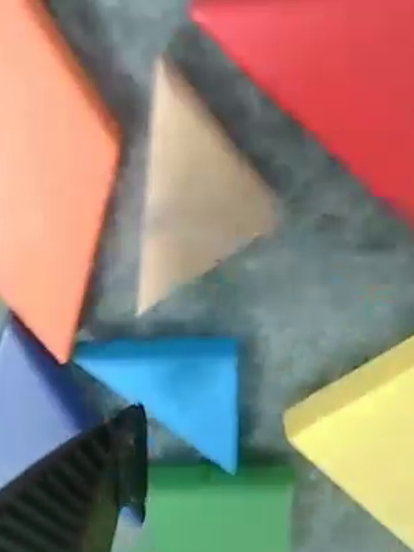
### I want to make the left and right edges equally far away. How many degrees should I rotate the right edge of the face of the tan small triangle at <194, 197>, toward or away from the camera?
Turn it 4 degrees away from the camera.

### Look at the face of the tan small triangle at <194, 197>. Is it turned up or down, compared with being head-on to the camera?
Down.

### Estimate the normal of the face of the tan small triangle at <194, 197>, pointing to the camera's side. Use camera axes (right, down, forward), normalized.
x=-0.05, y=0.52, z=-0.85

